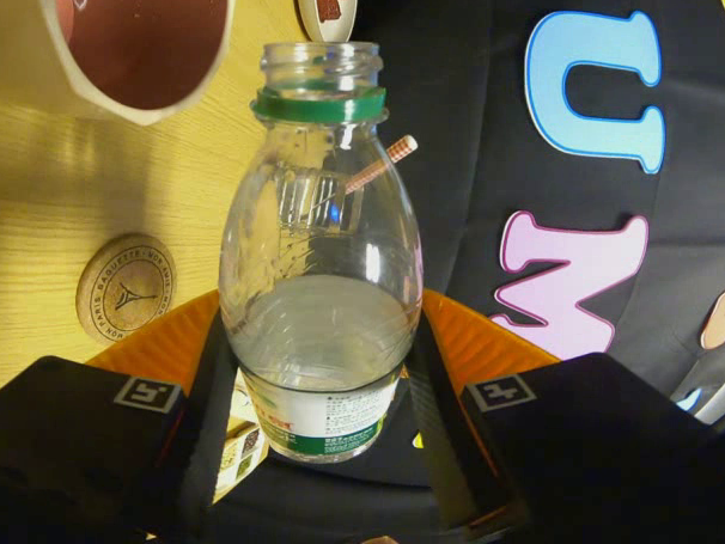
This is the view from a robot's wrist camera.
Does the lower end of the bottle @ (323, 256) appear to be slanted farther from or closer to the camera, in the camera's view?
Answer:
farther
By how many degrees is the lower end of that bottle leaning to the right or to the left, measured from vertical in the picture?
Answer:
1° left
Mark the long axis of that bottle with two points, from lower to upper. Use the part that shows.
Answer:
(319, 462) and (326, 42)
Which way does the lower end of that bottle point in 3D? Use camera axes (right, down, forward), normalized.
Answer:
x=-0.04, y=0.91, z=0.41
